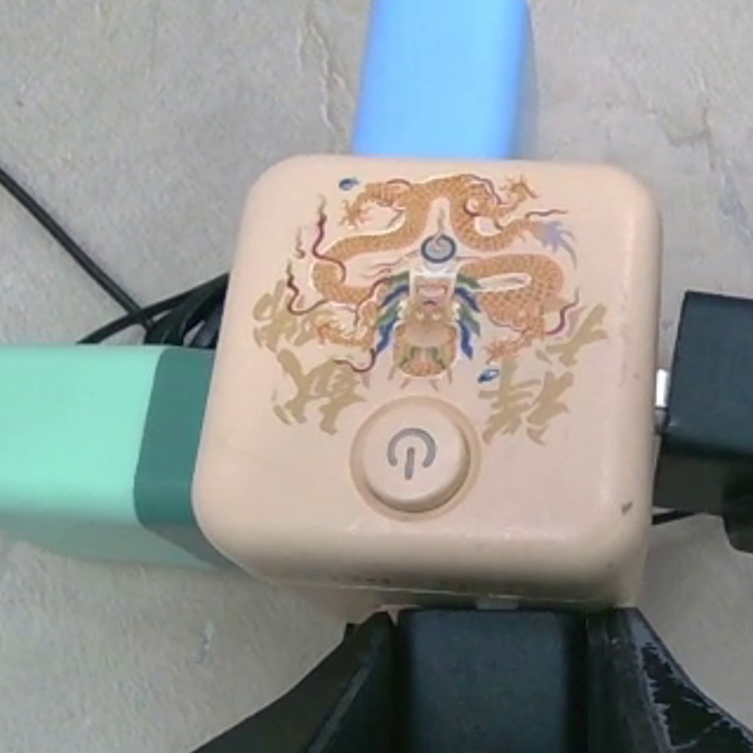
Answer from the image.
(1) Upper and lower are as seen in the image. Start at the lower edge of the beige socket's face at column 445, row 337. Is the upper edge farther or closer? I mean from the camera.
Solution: Farther.
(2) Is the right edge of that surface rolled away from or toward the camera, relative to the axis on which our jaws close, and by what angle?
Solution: Toward by 3°.
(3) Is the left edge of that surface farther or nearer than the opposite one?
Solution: Farther.
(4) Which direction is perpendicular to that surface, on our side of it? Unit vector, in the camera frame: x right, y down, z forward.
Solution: (-0.21, -0.35, -0.91)
